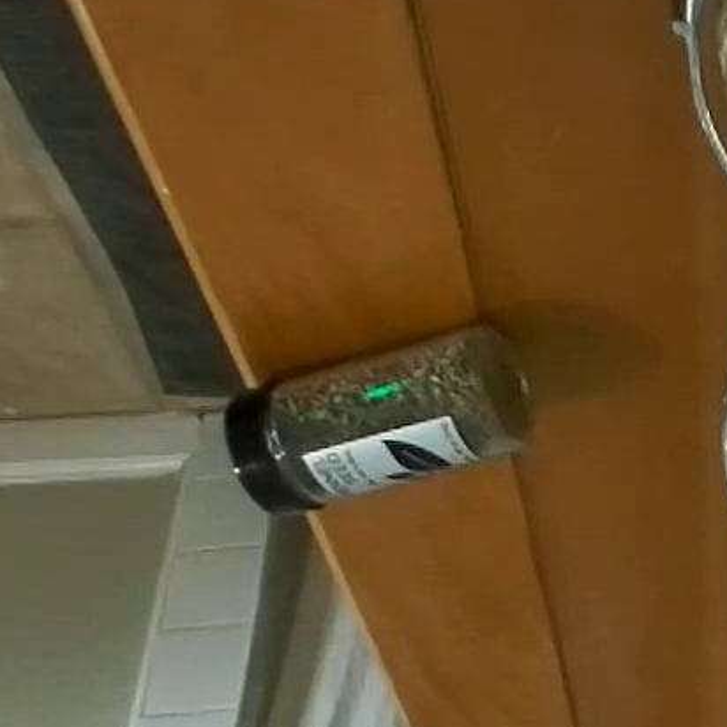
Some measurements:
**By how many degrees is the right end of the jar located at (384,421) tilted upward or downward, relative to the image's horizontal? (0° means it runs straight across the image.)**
Upward by 15°.

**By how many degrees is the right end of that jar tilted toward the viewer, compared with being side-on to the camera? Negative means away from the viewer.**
22

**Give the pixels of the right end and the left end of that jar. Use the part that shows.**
(525,383) and (232,462)

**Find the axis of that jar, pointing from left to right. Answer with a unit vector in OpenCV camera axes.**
(0.88, -0.28, -0.37)

